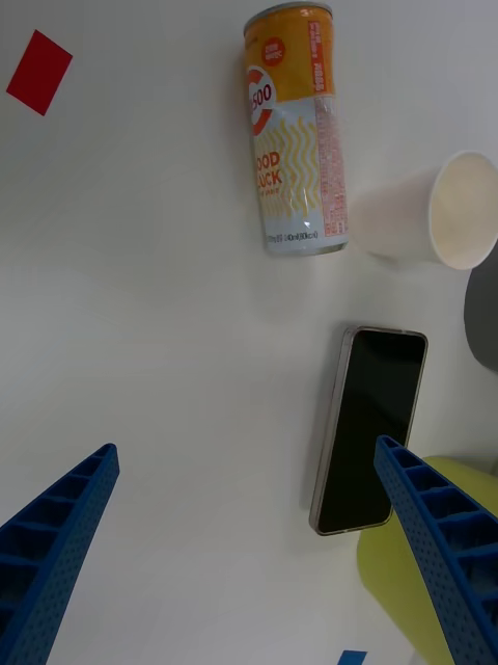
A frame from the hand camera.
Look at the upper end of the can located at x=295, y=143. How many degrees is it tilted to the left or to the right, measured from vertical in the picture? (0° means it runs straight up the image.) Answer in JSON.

{"direction": "left", "degrees": 6}

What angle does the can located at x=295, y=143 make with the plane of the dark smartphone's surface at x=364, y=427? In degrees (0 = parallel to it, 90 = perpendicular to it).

1 degree

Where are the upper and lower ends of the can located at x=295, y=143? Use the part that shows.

x=282, y=4 and x=306, y=254

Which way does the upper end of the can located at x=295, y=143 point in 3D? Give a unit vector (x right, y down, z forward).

[-0.13, -0.95, -0.27]

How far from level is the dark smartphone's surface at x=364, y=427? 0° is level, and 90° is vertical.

1 degree

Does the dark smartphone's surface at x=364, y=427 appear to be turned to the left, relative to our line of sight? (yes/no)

no

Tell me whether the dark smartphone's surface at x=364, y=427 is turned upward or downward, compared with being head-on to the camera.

down

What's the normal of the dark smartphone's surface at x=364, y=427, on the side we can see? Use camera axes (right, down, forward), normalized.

[0.44, 0.17, -0.88]

